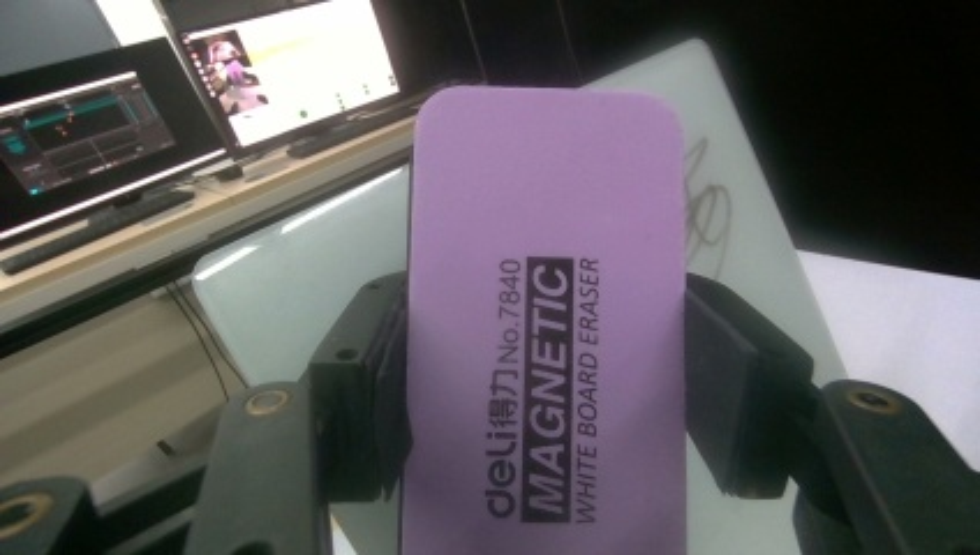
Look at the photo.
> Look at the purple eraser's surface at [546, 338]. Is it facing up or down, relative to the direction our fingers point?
up
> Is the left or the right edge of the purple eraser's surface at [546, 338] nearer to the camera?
left
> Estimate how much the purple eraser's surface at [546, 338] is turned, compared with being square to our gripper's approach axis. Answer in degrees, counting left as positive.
-6
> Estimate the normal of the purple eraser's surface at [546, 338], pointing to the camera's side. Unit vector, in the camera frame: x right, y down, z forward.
[0.09, -0.04, -0.99]
